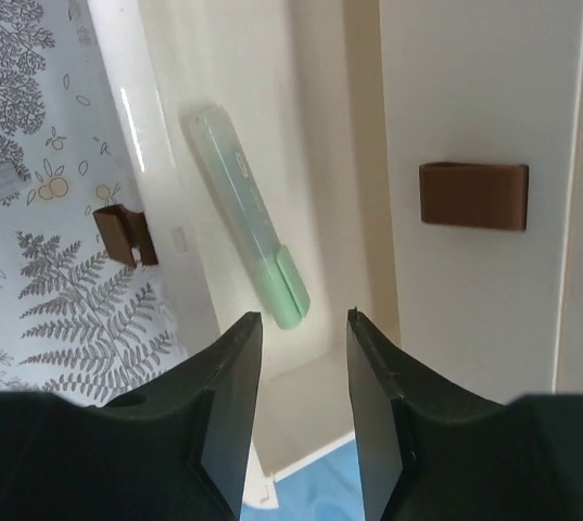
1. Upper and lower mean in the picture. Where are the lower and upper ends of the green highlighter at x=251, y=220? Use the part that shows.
x=298, y=325 and x=200, y=108
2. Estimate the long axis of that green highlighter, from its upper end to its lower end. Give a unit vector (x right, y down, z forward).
x=0.38, y=0.87, z=0.31
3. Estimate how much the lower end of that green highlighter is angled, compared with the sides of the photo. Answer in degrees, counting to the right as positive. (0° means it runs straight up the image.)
24
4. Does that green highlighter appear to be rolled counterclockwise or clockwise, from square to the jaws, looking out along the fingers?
counterclockwise
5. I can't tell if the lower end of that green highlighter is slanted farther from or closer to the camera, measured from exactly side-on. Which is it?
farther from the camera
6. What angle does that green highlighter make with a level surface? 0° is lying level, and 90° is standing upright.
7°
